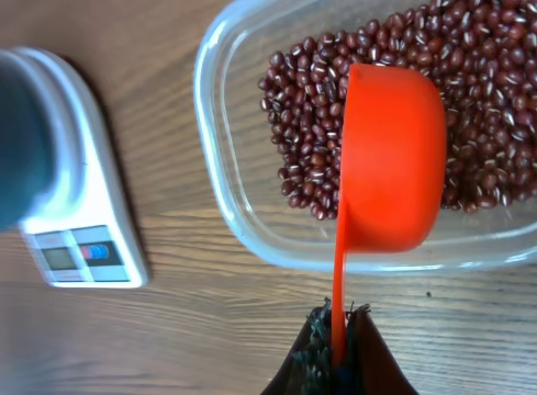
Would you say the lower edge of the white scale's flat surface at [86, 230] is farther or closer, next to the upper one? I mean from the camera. farther
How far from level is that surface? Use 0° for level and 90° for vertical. 5 deg
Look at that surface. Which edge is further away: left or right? the left edge
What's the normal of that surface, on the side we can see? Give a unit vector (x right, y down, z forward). x=-0.58, y=0.28, z=-0.76
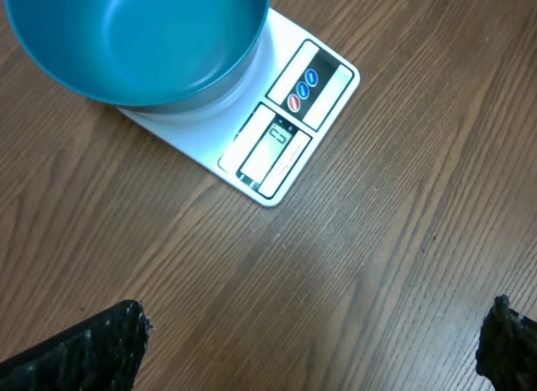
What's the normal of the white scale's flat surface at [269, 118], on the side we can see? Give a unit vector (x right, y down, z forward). x=0.04, y=-0.05, z=-1.00
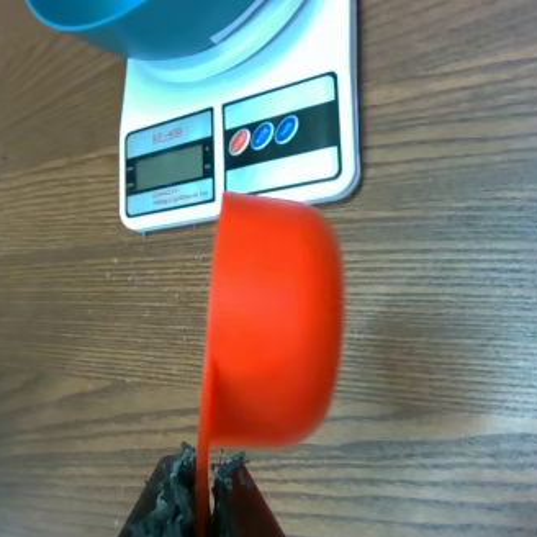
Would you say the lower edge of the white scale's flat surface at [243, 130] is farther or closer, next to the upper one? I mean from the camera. closer
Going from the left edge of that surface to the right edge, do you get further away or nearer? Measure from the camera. nearer
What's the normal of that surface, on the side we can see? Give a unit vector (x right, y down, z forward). x=-0.46, y=-0.12, z=-0.88
